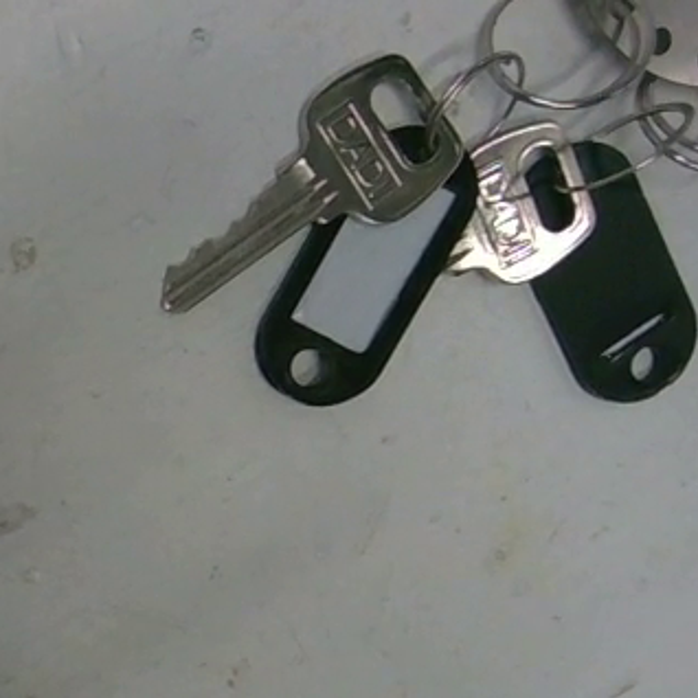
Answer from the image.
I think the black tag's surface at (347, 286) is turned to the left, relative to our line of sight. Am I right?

nope

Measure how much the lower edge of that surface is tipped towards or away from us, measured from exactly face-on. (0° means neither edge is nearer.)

towards us by 4 degrees

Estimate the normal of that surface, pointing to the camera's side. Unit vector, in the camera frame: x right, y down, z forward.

x=0.50, y=0.00, z=-0.87

